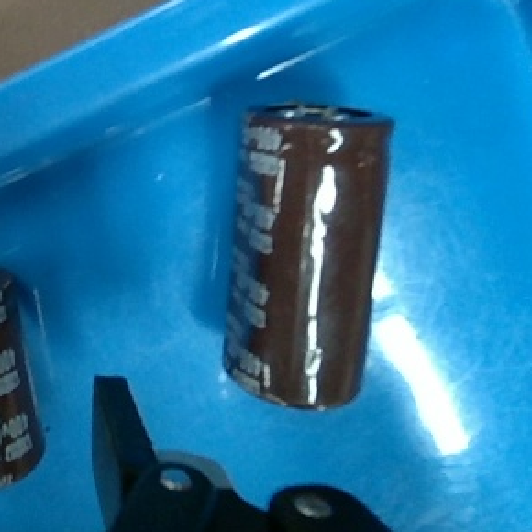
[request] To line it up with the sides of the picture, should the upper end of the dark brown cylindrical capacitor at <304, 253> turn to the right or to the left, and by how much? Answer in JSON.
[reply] {"turn": "left", "degrees": 4}
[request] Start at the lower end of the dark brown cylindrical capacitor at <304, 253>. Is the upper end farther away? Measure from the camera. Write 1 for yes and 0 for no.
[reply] 0
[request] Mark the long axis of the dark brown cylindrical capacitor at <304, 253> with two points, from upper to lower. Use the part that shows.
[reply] <314, 105> and <294, 407>
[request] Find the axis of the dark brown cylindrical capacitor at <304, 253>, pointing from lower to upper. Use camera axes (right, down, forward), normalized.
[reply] x=0.07, y=-0.94, z=-0.34
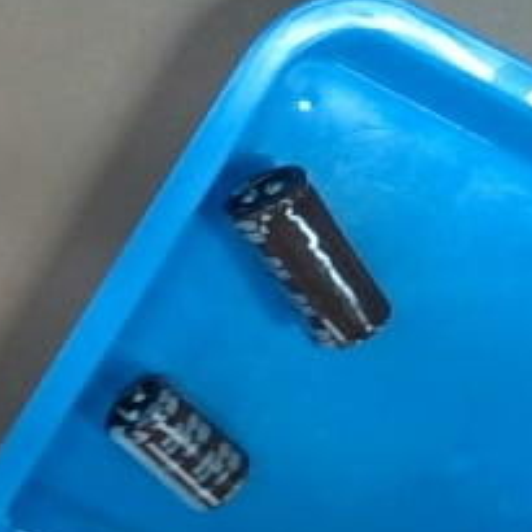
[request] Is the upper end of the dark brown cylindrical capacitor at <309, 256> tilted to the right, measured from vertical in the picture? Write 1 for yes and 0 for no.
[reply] 0
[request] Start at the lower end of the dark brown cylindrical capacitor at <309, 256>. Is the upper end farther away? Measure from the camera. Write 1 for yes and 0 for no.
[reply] 0
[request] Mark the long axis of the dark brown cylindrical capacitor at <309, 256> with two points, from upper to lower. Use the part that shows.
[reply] <256, 176> and <364, 338>
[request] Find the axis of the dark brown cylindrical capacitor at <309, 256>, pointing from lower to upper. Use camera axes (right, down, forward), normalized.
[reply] x=-0.48, y=-0.78, z=-0.41
